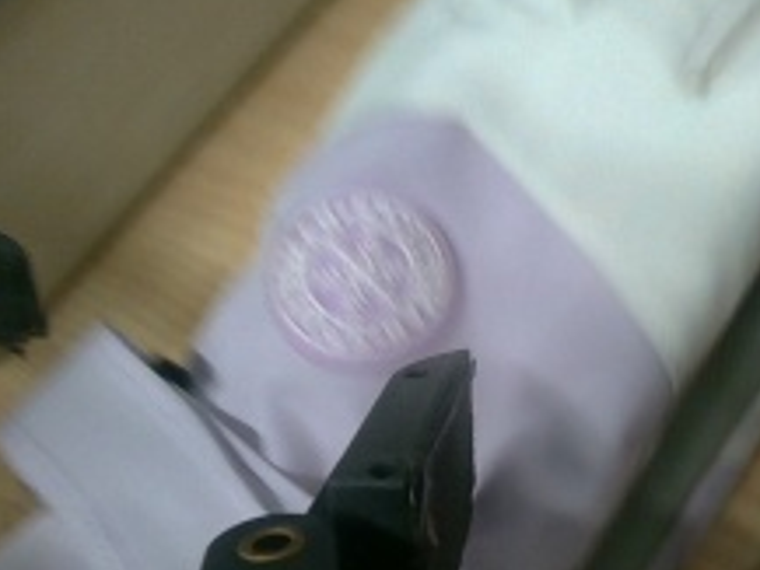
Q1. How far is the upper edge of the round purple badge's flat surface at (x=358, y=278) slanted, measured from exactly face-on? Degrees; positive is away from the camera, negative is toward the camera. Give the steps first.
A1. Normal (right, down, forward): [-0.13, -0.15, -0.98]
Result: 9

